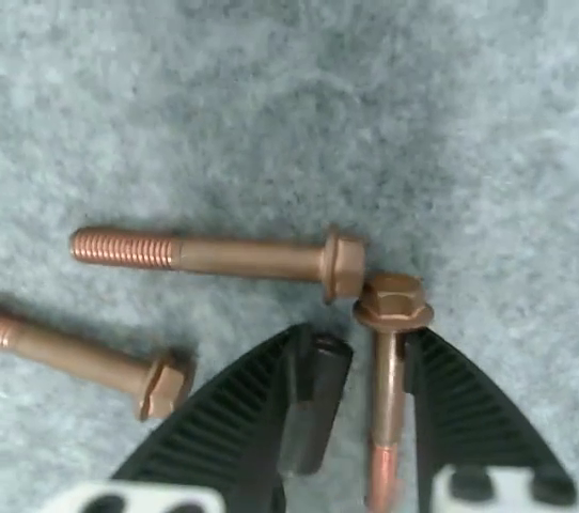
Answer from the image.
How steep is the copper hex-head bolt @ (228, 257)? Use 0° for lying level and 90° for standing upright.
6 degrees
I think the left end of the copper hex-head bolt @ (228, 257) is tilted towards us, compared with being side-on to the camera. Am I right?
no
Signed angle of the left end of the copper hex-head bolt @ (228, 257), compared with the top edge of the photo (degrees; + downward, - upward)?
-4
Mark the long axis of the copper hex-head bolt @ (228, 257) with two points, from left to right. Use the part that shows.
(70, 245) and (365, 267)
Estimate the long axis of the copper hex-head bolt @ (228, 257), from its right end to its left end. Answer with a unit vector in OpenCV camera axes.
(-0.98, -0.07, 0.19)
